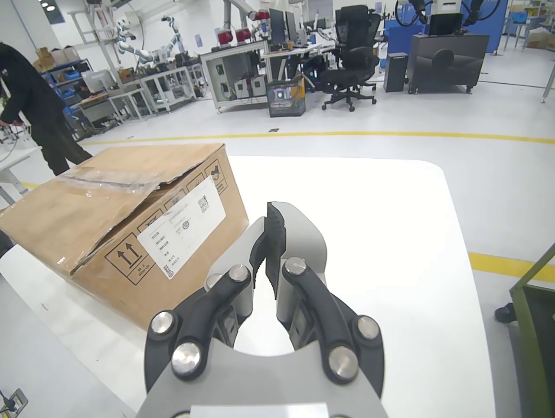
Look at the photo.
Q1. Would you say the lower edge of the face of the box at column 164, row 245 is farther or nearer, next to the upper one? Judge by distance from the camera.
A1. farther

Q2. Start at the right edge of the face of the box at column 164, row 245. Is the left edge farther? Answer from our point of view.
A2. no

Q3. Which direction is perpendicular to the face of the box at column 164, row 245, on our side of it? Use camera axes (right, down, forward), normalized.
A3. (0.91, 0.12, -0.39)

